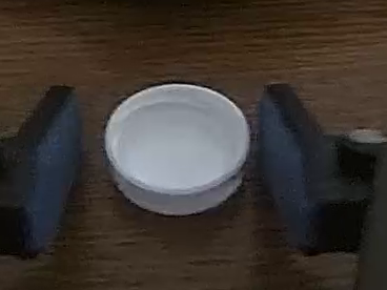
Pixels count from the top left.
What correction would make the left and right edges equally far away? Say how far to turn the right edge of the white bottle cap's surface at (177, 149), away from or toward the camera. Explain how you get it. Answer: Normal (right, down, forward): [-0.02, -0.42, -0.91]
Result: Turn it 2 deg away from the camera.
